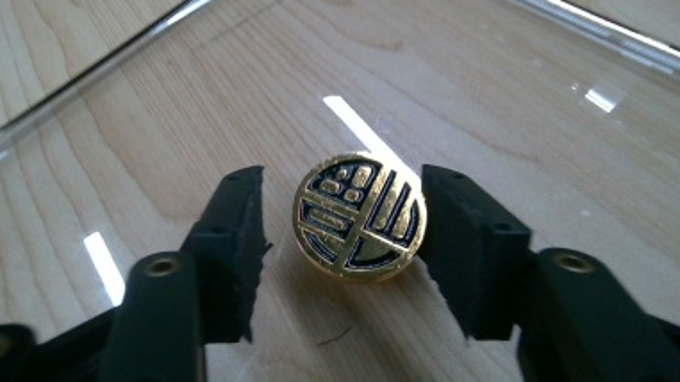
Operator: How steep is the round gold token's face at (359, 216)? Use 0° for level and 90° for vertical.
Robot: 2°
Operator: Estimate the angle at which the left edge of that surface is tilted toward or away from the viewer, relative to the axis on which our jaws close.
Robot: away from the viewer by 5°
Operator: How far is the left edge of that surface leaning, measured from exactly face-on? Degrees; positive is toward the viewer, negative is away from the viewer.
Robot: 3
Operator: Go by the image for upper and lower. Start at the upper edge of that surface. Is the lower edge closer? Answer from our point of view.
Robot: yes
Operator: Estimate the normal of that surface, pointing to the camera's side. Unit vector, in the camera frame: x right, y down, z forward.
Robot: (0.00, -0.37, -0.93)
